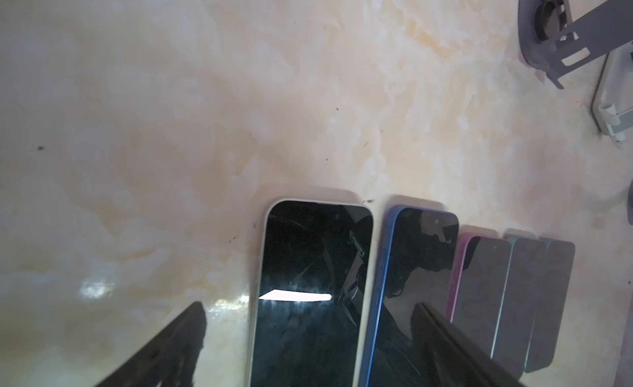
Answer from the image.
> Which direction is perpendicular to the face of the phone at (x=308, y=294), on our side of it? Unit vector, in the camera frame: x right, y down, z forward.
[0.45, 0.12, -0.89]
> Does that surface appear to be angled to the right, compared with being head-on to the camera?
yes
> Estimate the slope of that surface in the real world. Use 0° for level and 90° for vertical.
2°
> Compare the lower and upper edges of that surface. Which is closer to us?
upper
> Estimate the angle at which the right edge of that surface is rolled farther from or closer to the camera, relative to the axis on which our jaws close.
24° farther
